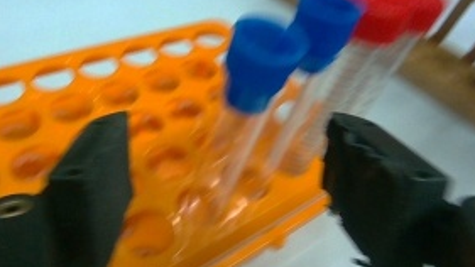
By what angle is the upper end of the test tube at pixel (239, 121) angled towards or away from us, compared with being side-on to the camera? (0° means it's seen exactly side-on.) 51° towards us.
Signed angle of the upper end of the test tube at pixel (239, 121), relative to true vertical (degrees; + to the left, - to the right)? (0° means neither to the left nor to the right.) -1
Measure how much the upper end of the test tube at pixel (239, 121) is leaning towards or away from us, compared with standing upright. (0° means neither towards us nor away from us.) 3° towards us.
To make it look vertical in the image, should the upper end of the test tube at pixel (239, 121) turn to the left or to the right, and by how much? Turn it 20° to the left.
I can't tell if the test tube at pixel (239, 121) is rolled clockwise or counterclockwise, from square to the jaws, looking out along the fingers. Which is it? Clockwise.
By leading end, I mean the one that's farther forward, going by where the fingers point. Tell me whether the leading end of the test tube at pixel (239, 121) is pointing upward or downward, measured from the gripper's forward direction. Downward.
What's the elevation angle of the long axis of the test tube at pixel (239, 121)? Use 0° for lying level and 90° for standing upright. 86°.
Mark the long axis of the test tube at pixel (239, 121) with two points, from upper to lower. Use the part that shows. (275, 21) and (204, 218)
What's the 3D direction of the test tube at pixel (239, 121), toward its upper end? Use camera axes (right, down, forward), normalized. [0.23, -0.62, -0.75]
